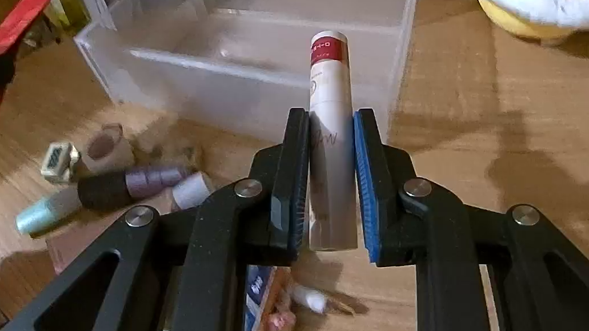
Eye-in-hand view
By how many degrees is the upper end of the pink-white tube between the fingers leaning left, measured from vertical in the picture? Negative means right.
2
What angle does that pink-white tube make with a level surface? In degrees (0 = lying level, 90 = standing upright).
13 degrees
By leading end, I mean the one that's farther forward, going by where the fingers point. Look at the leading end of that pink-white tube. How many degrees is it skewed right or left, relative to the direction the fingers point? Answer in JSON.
{"direction": "left", "degrees": 2}
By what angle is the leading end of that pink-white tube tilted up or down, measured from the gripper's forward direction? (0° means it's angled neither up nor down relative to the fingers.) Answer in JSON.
{"direction": "up", "degrees": 35}
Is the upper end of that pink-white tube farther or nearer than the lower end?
Farther
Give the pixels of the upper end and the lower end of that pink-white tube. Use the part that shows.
(x=328, y=31) and (x=335, y=249)
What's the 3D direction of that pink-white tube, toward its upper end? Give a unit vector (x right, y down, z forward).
x=0.02, y=-0.95, z=0.32
